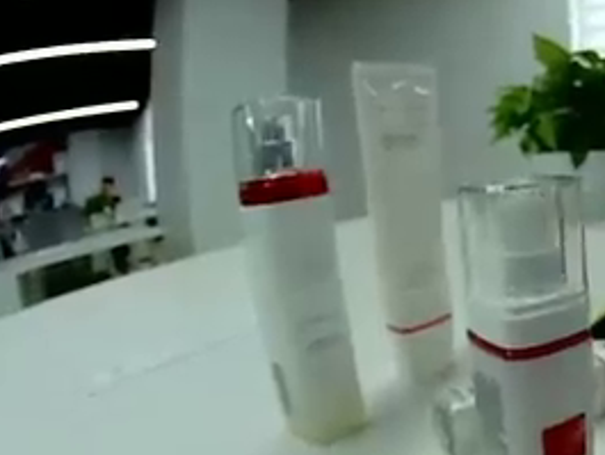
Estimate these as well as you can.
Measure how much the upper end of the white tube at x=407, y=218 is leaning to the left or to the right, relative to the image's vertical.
To the left by 5°
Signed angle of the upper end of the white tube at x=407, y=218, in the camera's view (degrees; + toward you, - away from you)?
4
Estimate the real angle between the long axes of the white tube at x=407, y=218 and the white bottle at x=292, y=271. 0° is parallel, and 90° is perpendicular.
1°
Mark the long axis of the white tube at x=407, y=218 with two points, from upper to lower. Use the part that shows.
x=398, y=58 and x=426, y=379
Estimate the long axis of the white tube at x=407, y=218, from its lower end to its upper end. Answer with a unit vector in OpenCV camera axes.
x=-0.12, y=-0.99, z=-0.05
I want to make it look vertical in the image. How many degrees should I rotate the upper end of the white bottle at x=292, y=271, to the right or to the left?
Turn it to the right by 9°
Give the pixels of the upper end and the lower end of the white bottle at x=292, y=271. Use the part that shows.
x=276, y=98 and x=329, y=442
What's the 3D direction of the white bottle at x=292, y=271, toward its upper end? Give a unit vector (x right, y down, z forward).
x=-0.14, y=-0.99, z=-0.05
